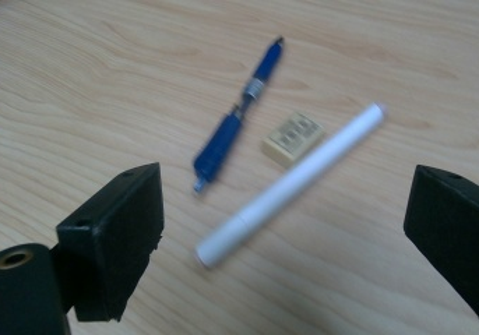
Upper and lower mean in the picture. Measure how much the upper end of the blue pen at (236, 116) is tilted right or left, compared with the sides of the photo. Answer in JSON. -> {"direction": "right", "degrees": 31}
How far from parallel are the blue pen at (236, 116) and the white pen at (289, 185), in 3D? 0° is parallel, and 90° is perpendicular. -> 25°
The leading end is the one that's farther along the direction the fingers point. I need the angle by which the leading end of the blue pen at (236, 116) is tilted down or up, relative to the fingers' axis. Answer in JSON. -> {"direction": "up", "degrees": 39}
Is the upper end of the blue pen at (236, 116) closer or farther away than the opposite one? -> farther away
